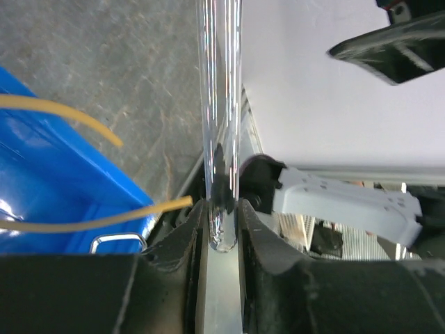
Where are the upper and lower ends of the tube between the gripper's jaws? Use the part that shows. (219, 0) and (223, 252)
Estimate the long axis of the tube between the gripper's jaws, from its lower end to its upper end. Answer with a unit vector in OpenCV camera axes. (-0.01, -0.87, -0.50)
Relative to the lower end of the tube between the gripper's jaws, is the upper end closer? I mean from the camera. yes
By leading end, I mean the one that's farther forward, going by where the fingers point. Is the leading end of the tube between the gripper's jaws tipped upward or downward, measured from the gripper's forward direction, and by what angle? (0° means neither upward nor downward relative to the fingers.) 70° up
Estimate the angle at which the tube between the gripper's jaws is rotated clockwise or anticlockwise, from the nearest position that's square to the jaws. 0°
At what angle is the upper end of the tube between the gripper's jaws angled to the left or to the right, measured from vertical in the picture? 1° left
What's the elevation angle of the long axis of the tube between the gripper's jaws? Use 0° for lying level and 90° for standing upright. 12°
